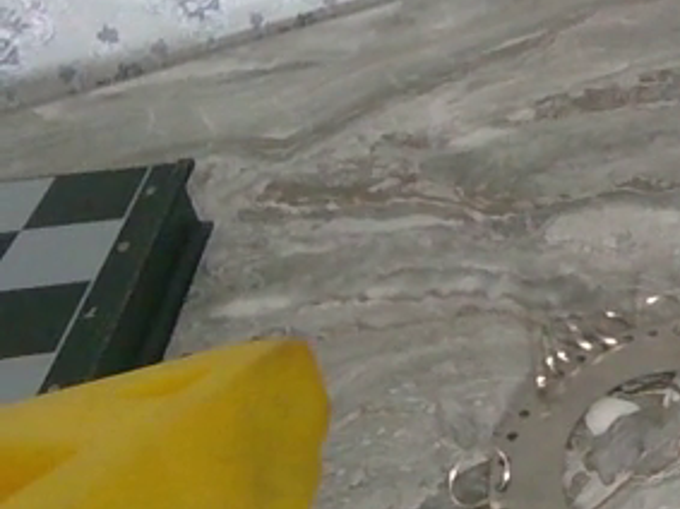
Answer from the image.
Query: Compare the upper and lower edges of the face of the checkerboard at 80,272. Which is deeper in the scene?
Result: Upper
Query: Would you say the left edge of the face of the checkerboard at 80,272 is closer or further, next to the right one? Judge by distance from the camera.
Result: Further
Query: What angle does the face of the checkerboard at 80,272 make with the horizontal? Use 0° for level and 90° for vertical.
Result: 1°
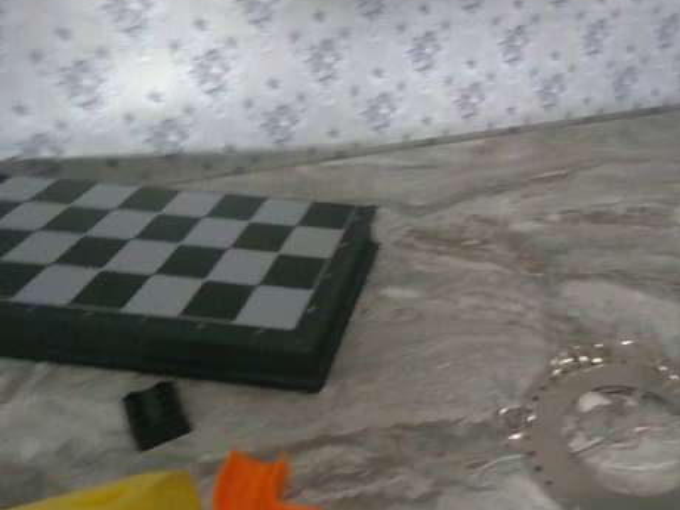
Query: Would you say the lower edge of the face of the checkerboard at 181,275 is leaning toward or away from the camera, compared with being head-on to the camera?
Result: Toward
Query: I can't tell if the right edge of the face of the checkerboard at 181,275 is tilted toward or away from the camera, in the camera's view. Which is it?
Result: Toward
